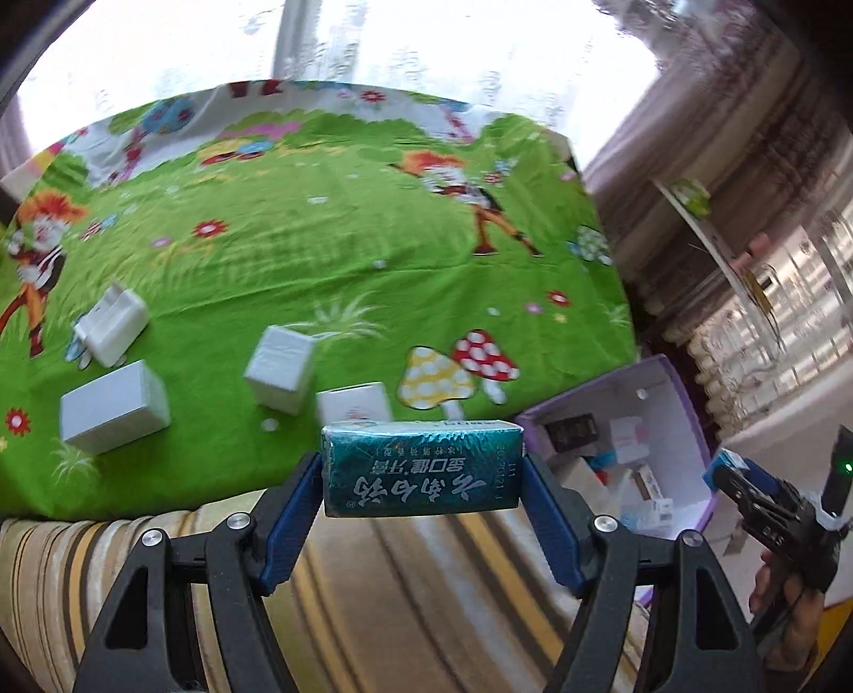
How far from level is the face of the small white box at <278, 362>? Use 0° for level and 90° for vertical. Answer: 1 degree
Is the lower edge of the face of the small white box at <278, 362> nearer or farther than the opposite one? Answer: nearer
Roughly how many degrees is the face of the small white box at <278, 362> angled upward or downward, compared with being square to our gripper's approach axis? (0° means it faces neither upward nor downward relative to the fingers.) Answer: 42 degrees upward
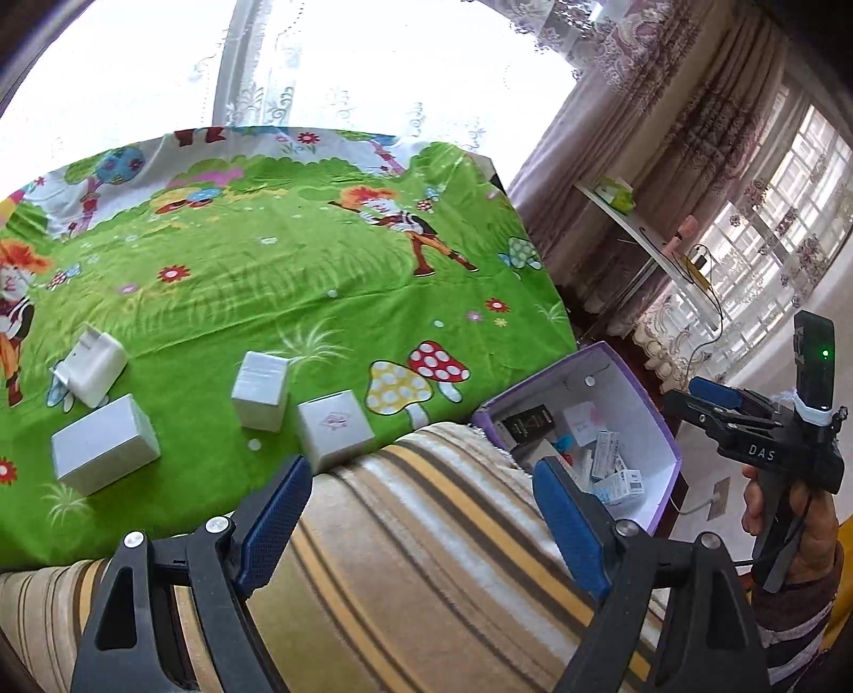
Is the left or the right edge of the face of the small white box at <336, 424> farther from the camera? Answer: the right edge
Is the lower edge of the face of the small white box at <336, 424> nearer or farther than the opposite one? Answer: nearer
